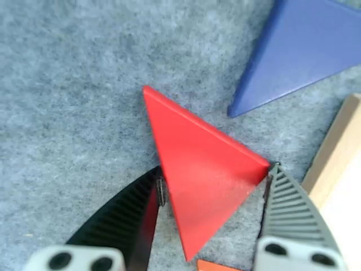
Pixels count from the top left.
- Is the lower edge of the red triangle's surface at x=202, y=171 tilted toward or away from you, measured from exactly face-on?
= away
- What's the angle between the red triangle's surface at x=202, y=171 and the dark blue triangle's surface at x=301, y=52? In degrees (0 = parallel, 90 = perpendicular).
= 6°
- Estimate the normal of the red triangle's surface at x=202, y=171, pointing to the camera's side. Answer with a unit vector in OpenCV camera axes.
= [0.06, 0.46, -0.88]
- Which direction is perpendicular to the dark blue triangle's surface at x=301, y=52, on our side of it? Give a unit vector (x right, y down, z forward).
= [-0.01, 0.53, -0.85]
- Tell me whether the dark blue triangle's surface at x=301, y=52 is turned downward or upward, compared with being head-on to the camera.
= down
